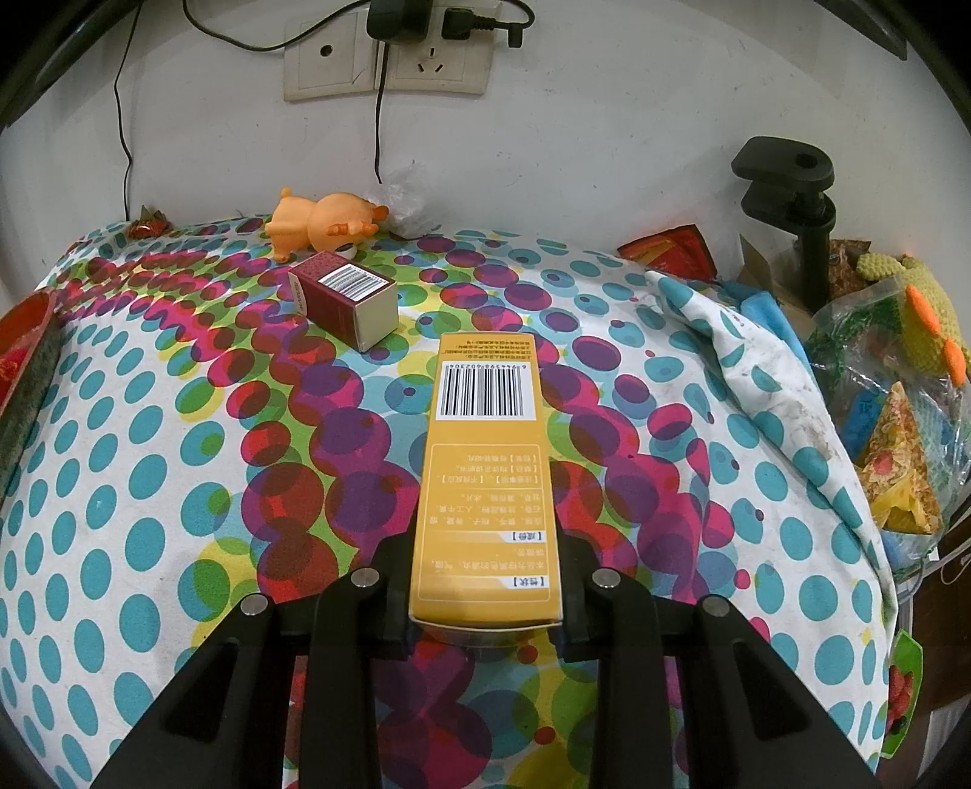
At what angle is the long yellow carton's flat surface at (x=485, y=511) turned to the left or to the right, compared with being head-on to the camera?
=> 0 deg
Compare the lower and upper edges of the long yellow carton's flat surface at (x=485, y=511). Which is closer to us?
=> the lower edge
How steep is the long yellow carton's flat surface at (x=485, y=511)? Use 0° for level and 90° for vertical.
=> 7 deg
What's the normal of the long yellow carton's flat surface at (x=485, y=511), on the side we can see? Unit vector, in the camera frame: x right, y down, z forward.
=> (0.00, -0.63, -0.78)
